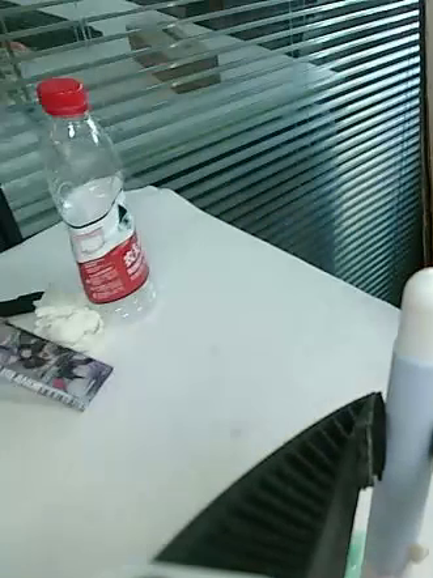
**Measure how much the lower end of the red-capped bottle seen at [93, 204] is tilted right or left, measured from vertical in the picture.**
17° right

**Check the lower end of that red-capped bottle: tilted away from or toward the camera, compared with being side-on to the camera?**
away

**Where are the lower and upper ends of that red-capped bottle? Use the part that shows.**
[128, 318] and [57, 79]

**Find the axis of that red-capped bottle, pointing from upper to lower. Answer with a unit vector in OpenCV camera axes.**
x=0.16, y=0.86, z=0.49

